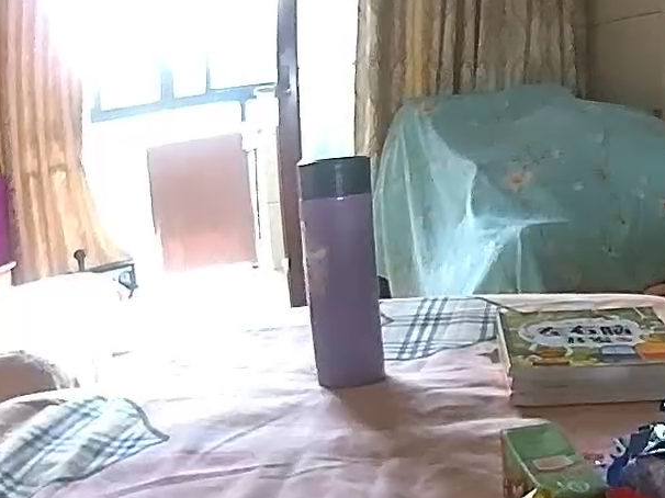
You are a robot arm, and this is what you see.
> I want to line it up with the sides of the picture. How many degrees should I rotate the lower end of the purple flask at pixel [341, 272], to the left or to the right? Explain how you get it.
Ends: lower [355, 387]; upper [332, 158]
Result: turn it 6° left
